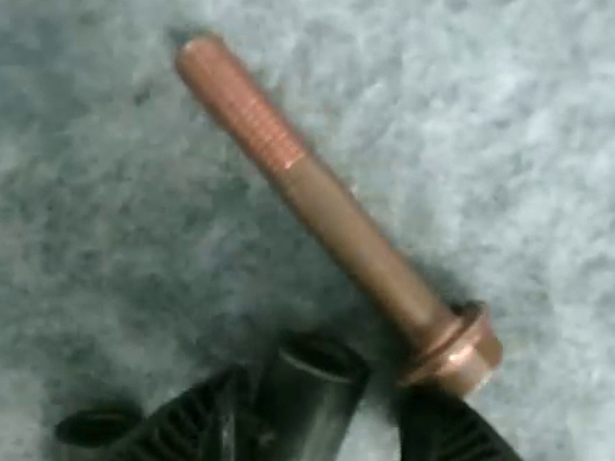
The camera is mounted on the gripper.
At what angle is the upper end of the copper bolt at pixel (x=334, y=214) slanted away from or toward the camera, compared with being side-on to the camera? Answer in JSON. {"direction": "none", "degrees": 0}
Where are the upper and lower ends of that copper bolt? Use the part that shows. (x=181, y=42) and (x=484, y=382)
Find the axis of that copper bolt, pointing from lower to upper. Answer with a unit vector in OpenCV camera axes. (-0.67, -0.75, 0.01)
